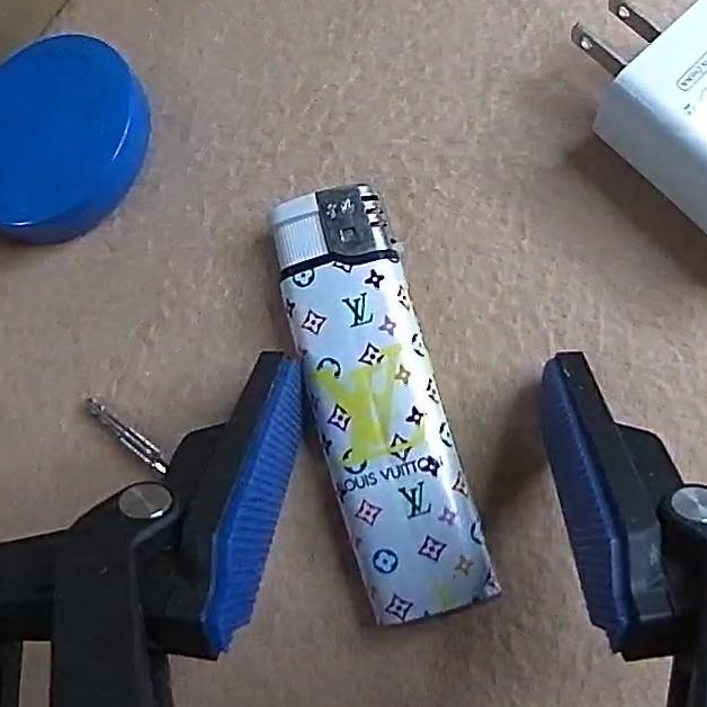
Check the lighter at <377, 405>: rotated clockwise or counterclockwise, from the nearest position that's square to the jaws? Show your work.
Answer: Ends: upper <319, 190>; lower <440, 616>
Axis, lower to upper (right, down, forward): (-0.25, -0.95, 0.17)
Fingers: (0.08, -0.47, 0.88)
Result: Counterclockwise.
